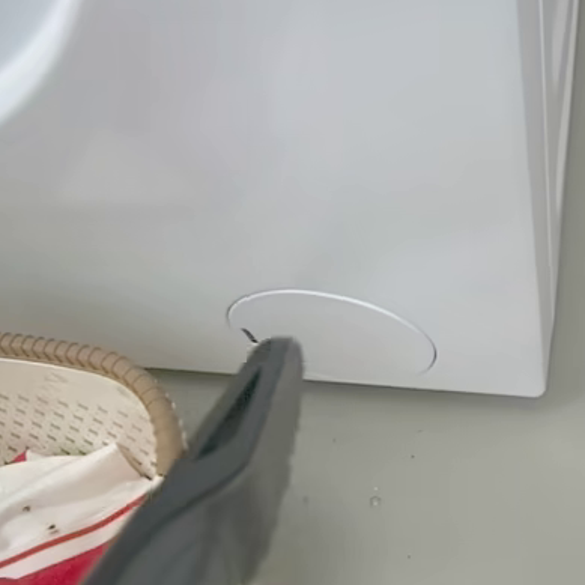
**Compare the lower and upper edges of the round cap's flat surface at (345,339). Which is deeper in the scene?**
The lower edge

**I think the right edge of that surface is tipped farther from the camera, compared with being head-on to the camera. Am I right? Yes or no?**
No

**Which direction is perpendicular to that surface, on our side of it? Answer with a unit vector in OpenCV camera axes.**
(-0.23, 0.85, -0.47)

